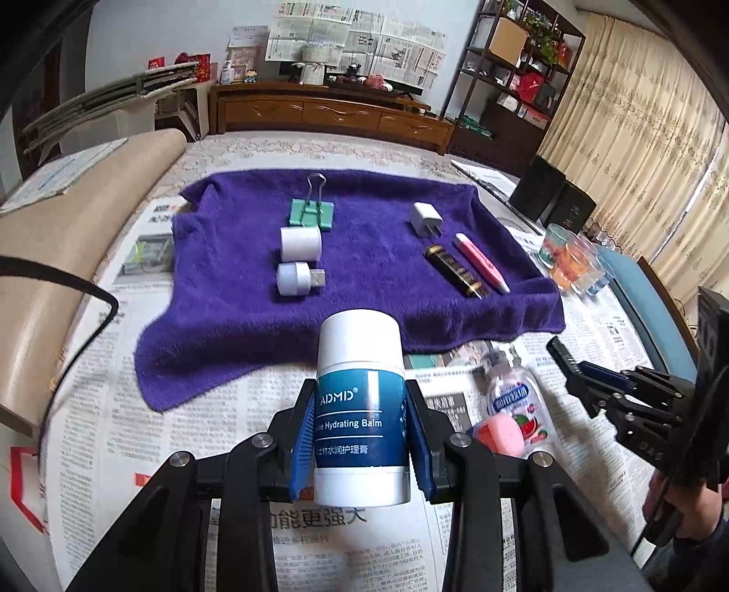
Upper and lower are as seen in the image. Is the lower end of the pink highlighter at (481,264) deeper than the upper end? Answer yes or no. No
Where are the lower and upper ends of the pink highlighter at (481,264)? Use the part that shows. (507,294) and (454,235)
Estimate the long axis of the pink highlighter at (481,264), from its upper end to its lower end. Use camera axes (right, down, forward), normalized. x=0.47, y=0.74, z=-0.48
